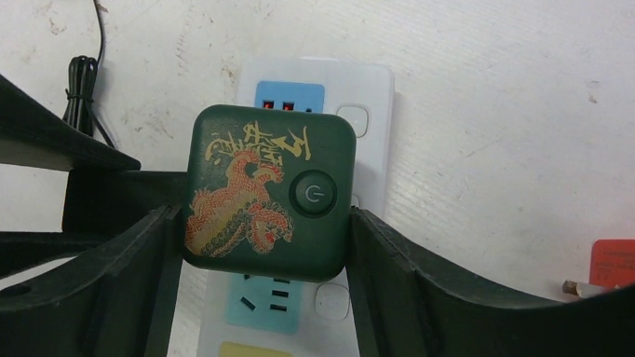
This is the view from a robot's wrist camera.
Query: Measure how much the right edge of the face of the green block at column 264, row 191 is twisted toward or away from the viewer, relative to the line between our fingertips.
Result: Toward the viewer by 4°
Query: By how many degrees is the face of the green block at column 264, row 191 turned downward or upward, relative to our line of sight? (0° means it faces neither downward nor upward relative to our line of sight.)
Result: Upward by 5°
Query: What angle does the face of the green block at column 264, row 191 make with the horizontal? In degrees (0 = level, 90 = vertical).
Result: 12°
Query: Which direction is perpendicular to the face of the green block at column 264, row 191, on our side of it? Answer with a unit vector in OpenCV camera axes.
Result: (0.04, -0.12, -0.99)
